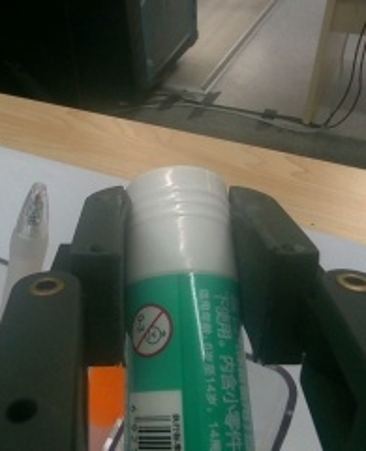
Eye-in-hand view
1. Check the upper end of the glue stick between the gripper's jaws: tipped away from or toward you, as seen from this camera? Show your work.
Ends: upper x=180, y=166; lower x=182, y=450
Axis, lower to upper (right, down, forward): [-0.01, -0.89, 0.46]
Result: Away
